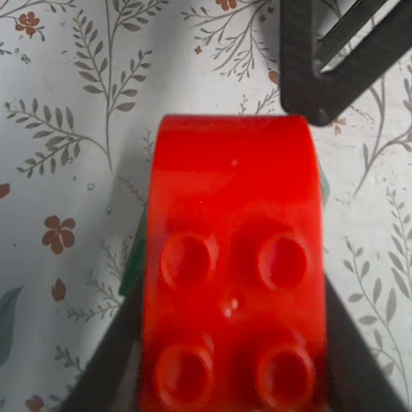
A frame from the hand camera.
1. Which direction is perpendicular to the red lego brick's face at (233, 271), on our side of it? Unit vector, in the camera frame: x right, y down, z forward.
[-0.06, -0.01, -1.00]
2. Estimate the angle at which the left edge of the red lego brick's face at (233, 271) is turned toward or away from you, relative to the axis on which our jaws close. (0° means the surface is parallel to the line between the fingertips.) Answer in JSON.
{"direction": "none", "degrees": 0}
